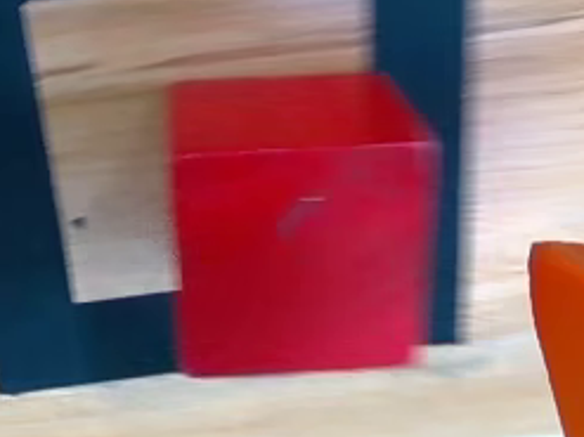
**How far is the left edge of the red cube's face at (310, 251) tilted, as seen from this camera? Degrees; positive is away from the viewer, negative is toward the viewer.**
-9

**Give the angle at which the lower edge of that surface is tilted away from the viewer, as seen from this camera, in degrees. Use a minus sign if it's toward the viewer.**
26

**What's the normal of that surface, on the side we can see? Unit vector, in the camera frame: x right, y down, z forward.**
x=0.13, y=0.40, z=-0.91

